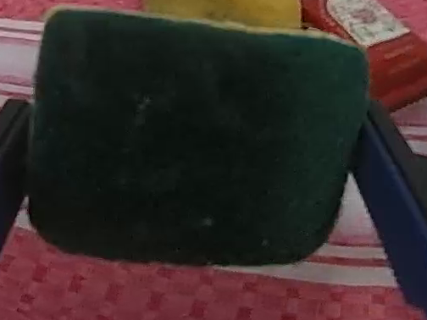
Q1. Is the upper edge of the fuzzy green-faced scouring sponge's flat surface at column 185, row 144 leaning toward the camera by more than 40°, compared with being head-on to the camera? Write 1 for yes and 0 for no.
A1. 0

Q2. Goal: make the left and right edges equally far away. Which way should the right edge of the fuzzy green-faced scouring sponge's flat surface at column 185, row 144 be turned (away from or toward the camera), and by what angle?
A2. turn it toward the camera by 4°

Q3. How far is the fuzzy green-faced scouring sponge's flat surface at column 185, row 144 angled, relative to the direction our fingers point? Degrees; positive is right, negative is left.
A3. 4

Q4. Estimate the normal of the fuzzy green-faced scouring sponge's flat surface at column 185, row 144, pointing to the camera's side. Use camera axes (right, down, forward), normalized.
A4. [0.12, 0.32, -0.94]

